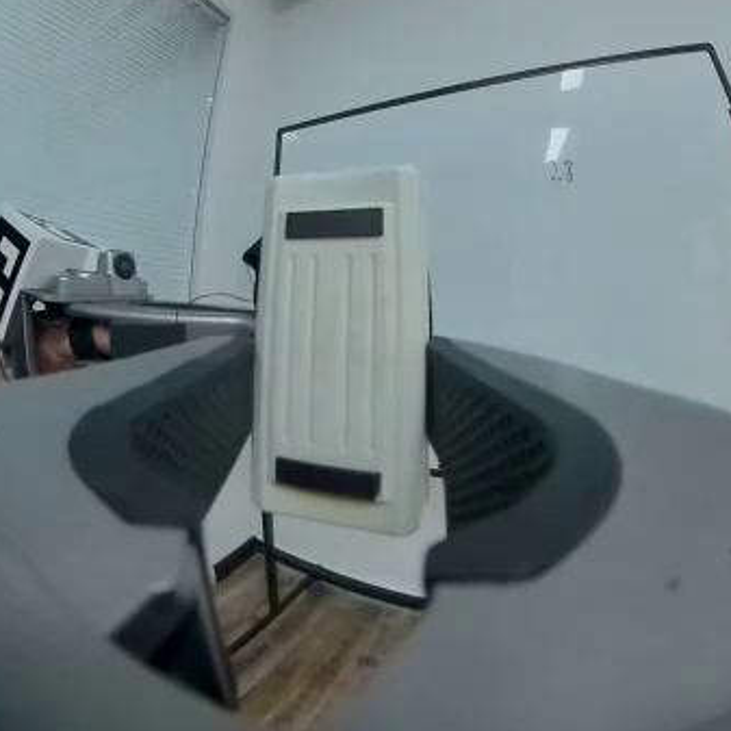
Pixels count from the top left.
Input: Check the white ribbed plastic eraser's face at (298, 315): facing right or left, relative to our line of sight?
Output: Left.
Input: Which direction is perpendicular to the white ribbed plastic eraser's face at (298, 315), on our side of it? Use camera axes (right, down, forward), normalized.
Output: (-0.27, 0.22, -0.94)
